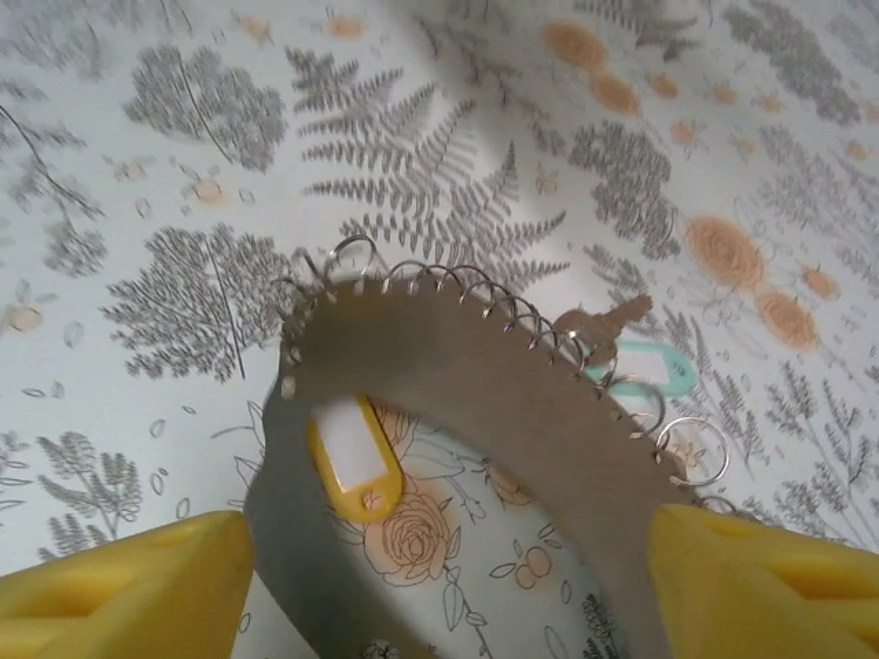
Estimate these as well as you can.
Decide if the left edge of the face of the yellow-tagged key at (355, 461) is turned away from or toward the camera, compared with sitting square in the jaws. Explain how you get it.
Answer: Normal (right, down, forward): [0.18, -0.43, -0.88]
Line between the fingertips: [1.00, -0.02, -0.01]
Result: Toward
